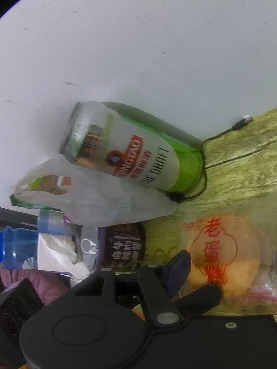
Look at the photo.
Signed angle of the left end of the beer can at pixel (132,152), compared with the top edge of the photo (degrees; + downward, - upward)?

-22

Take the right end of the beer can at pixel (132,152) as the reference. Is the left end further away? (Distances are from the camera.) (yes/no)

No.

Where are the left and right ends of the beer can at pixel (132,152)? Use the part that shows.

(66,126) and (199,180)

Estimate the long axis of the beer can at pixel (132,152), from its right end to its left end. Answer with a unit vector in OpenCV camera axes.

[-0.85, -0.26, -0.46]

